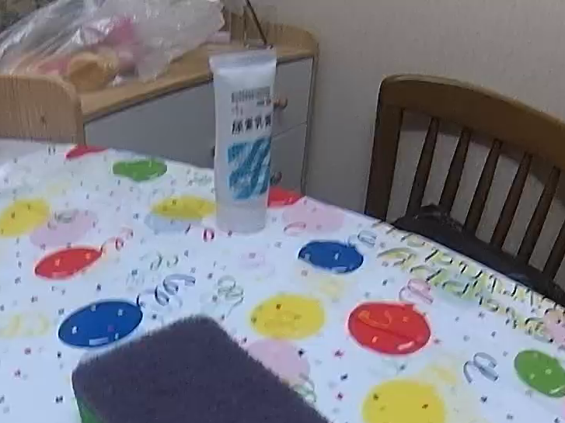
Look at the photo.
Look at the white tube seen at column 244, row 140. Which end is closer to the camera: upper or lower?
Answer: Upper
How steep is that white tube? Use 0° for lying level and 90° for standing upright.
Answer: 85 degrees
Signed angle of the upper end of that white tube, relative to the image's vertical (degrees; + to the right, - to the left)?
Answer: 0
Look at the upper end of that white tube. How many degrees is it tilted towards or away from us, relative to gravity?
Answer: 4 degrees away
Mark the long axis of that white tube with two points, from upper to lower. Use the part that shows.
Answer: column 243, row 49 and column 243, row 232
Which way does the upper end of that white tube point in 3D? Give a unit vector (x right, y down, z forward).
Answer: [0.05, -0.93, -0.37]
